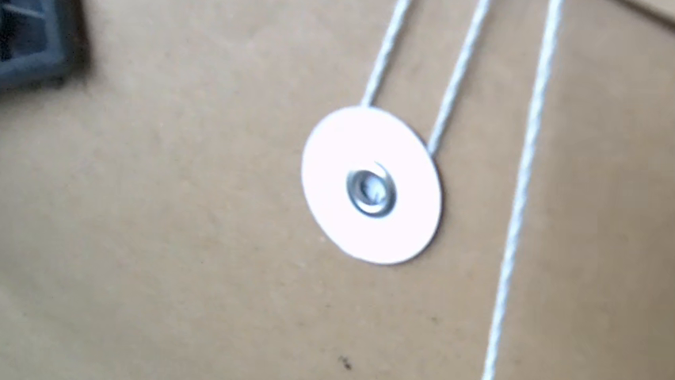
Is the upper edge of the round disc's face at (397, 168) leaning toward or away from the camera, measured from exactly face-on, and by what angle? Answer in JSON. {"direction": "toward", "degrees": 17}
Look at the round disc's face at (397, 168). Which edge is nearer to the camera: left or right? Right
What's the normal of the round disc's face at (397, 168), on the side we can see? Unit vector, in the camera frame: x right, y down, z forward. [-0.54, 0.31, -0.79]
